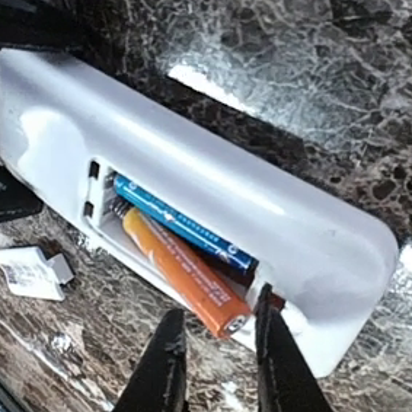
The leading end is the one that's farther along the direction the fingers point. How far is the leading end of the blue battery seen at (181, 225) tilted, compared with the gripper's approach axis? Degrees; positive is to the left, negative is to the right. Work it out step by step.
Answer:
Ends: left (112, 179); right (252, 268)
Axis, right to left (right, down, forward): x=-0.81, y=-0.49, z=0.33
Fingers: x=0.03, y=-0.65, z=0.76
Result: 56
